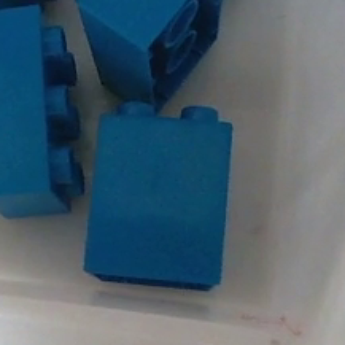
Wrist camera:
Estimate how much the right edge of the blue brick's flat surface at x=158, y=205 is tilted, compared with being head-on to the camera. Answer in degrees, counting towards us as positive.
1
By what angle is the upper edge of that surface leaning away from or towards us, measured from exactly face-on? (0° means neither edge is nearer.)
11° away
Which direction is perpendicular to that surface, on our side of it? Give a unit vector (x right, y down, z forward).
x=0.01, y=-0.23, z=-0.97
